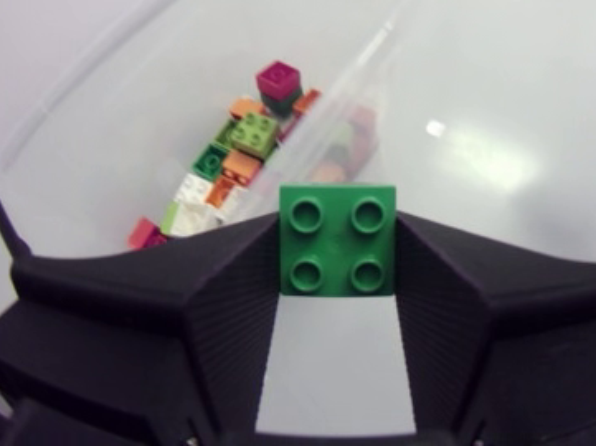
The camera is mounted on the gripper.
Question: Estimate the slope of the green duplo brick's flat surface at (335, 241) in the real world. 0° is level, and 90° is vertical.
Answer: 23°.

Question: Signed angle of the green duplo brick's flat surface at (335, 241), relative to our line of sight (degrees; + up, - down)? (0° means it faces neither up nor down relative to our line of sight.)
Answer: -6

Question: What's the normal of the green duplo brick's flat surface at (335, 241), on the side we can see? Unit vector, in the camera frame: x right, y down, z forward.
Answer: [-0.11, 0.05, -0.99]

